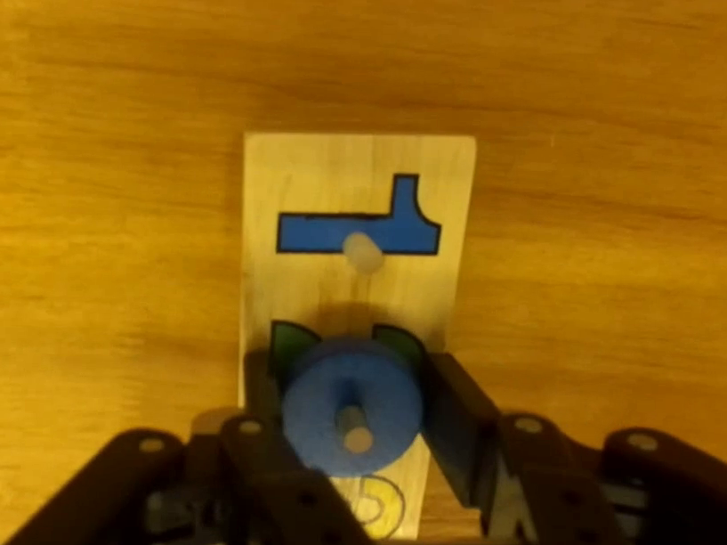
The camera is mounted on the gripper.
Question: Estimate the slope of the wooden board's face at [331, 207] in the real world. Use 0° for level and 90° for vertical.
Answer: 4°

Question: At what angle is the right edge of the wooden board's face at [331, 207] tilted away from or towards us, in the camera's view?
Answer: Away from us by 10°

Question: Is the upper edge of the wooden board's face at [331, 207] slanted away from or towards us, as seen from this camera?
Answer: Towards us

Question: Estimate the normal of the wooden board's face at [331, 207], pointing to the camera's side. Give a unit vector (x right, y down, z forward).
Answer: [0.22, 0.24, -0.95]

